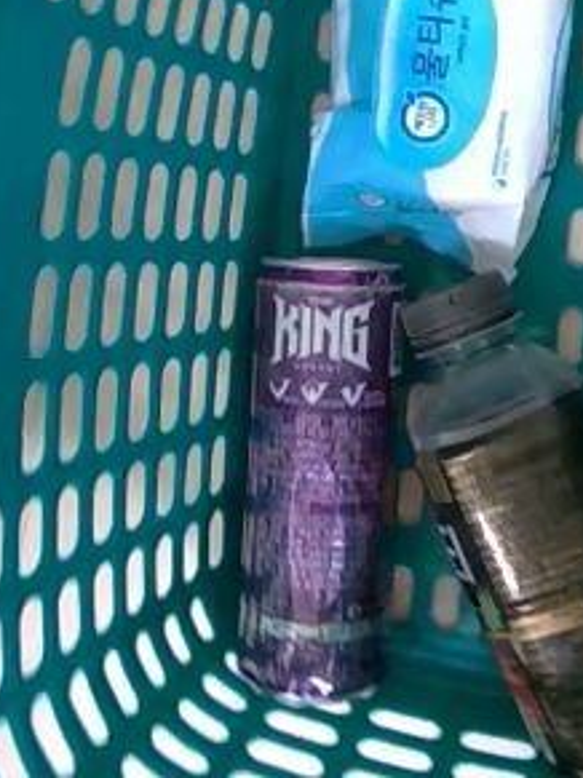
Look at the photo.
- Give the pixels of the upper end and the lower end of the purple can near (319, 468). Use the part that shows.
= (325, 259) and (313, 702)
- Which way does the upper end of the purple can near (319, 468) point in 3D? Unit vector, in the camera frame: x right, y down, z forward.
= (0.03, -0.99, -0.16)
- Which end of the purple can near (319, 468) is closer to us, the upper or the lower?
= upper
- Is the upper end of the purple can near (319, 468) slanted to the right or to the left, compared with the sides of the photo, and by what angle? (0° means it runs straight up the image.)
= right by 2°
